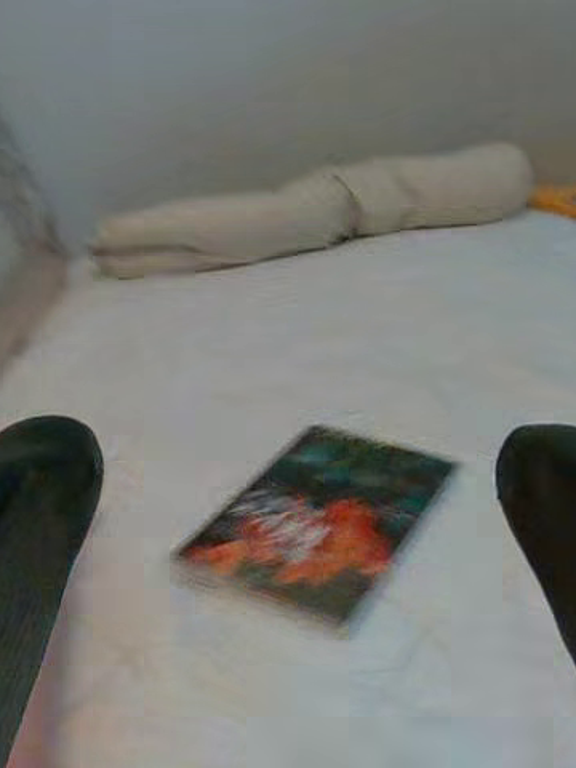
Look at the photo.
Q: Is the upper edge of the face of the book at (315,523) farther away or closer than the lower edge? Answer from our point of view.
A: Farther away
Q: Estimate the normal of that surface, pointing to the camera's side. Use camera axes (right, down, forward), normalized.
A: (-0.10, -0.88, -0.46)
